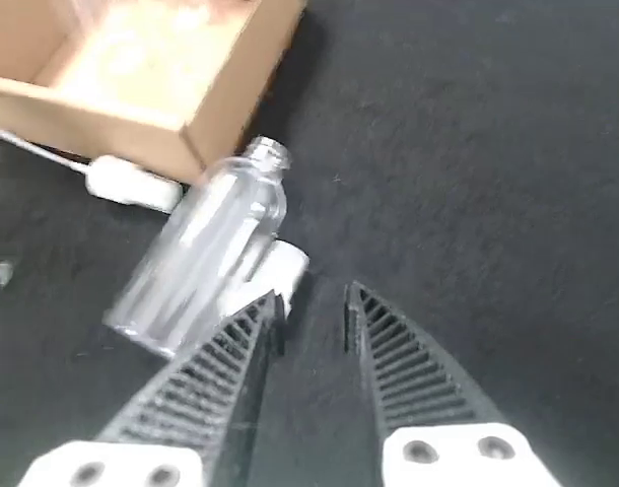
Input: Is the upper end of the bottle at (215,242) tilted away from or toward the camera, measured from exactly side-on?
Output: Away
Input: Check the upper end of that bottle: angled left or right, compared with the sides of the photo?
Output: Right
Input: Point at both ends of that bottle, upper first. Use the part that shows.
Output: (279,143) and (145,347)
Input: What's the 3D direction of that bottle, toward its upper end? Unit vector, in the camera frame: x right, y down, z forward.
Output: (0.46, -0.82, 0.34)
